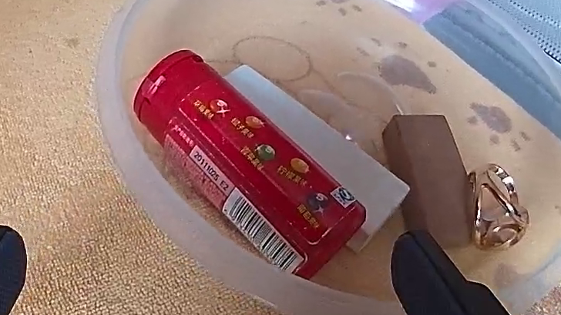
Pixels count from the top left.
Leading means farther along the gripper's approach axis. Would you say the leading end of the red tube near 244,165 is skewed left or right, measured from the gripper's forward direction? Left
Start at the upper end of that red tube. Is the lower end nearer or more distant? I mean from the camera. Nearer
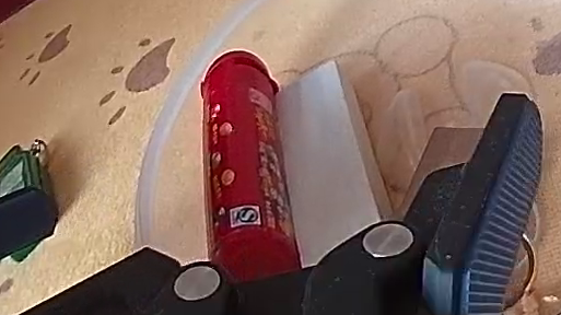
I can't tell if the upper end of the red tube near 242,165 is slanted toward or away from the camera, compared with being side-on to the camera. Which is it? Away
